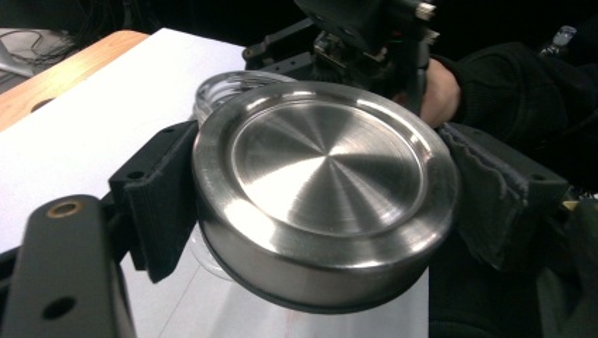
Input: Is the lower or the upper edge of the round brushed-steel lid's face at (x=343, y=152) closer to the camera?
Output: The lower edge
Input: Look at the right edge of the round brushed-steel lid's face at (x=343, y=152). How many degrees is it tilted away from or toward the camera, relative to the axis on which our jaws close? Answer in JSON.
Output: {"direction": "away", "degrees": 5}
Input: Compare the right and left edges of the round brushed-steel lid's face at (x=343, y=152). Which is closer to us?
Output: The left edge
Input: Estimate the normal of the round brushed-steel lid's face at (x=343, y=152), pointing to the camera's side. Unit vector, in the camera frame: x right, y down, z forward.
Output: [0.09, -0.63, -0.77]
